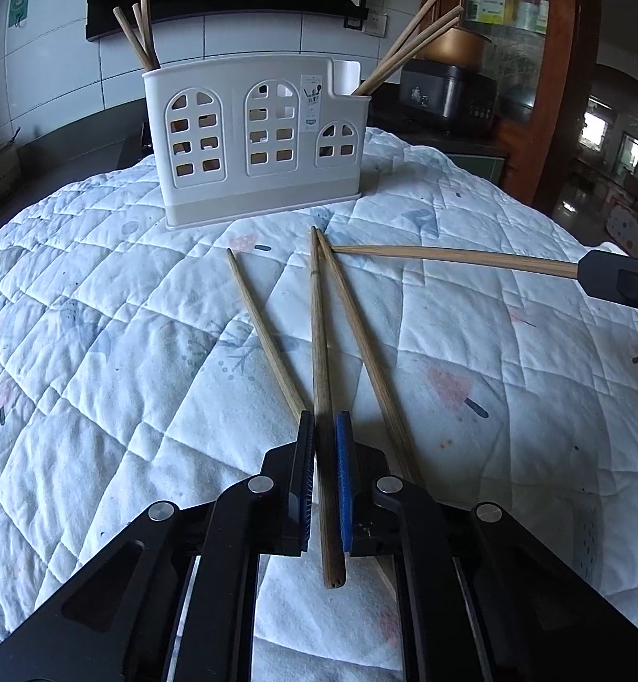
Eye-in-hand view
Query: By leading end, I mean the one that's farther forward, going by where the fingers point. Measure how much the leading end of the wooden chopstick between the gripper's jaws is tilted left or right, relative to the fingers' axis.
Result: Left by 4 degrees.
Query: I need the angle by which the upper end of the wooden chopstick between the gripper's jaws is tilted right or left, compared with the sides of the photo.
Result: Left by 4 degrees.
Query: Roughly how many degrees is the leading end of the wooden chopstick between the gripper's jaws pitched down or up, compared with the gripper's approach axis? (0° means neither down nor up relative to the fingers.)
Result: Up by 31 degrees.
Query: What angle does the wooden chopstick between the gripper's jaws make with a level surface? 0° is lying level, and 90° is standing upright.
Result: 2 degrees.
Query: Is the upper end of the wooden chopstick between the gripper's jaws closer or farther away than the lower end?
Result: Farther away.
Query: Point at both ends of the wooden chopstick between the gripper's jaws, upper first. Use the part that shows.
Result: 312,230 and 335,587
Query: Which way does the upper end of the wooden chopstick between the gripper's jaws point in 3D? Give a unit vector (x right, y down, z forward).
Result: (-0.04, -0.73, 0.68)
